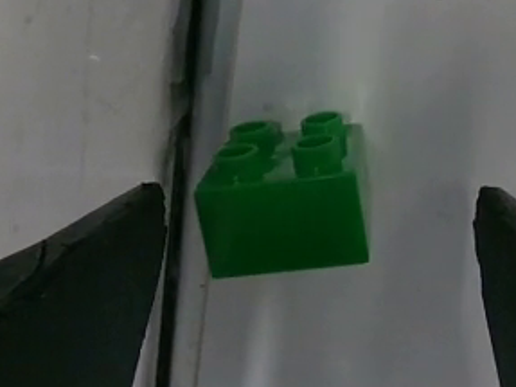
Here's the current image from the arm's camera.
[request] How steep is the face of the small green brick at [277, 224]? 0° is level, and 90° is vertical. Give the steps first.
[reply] Normal (right, down, forward): (-0.19, 0.41, -0.89)
Up: (-0.14, 0.40, -0.90)
Result: 3 deg
